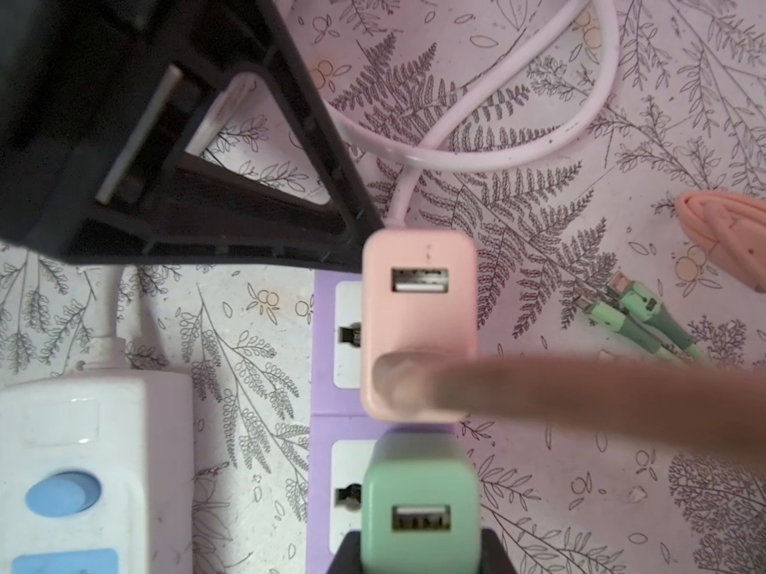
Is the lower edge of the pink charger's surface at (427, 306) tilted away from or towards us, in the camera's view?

towards us

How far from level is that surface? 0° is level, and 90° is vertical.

2 deg

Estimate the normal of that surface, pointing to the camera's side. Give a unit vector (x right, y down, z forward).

[-0.06, -0.24, -0.97]

